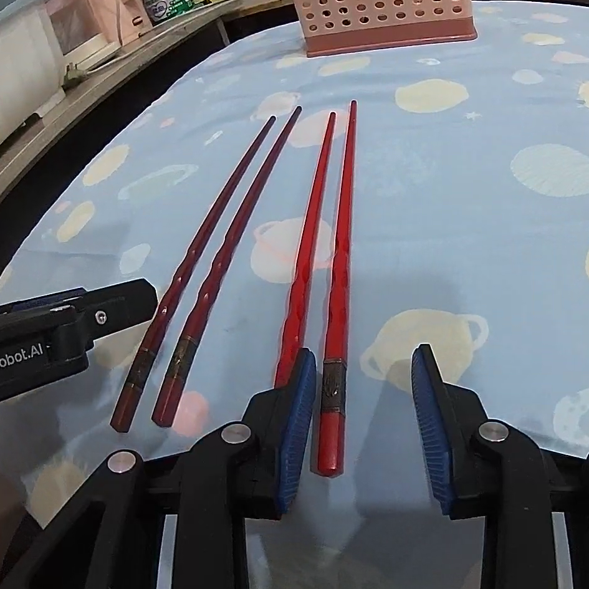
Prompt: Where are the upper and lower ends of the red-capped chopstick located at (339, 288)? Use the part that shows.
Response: (353, 100) and (329, 476)

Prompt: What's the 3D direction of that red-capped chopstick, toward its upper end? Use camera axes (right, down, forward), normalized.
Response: [0.12, -0.80, 0.59]

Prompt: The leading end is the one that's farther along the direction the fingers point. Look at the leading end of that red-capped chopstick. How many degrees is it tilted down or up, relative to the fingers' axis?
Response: 34 deg up.

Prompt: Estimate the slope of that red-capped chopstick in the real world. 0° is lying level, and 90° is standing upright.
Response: 1 deg.

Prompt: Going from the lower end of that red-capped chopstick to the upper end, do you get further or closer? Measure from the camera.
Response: Further.

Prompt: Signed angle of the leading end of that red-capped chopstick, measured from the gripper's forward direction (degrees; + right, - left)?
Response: 1

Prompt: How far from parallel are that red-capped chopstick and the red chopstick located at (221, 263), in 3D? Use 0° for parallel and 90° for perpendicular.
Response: 6 deg.

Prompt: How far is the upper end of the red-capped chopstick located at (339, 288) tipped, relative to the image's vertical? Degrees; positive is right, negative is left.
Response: 4

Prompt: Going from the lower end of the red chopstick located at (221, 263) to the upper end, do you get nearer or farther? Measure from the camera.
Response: Farther.

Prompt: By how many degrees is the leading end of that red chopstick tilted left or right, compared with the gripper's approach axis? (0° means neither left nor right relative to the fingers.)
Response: 8 deg right.

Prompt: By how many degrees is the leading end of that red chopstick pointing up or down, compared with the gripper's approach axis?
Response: 35 deg up.

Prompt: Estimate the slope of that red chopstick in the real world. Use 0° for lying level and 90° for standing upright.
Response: 1 deg.

